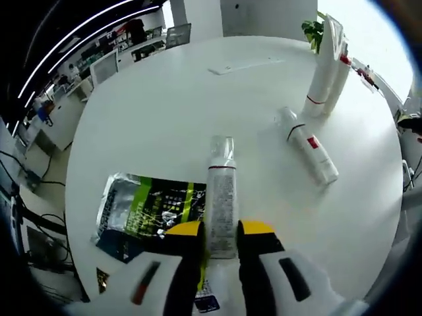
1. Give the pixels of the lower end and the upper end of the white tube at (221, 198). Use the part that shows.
(219, 258) and (222, 136)
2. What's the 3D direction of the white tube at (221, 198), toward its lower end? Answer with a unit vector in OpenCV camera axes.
[-0.06, 0.82, -0.57]
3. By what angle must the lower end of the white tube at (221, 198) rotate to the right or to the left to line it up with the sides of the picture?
Turn it 2 degrees right.
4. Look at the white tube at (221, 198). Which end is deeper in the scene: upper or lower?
Upper.
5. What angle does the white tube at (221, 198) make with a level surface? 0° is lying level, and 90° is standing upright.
3 degrees.
